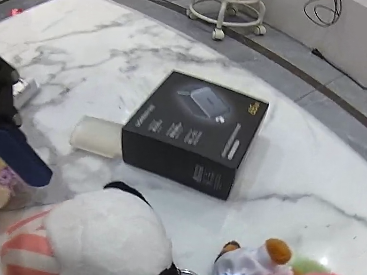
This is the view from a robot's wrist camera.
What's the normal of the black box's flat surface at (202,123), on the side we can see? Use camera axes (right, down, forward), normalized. (0.10, -0.71, -0.70)
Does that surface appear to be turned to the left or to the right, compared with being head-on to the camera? to the right
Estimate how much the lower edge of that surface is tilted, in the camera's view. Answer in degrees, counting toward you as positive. 48
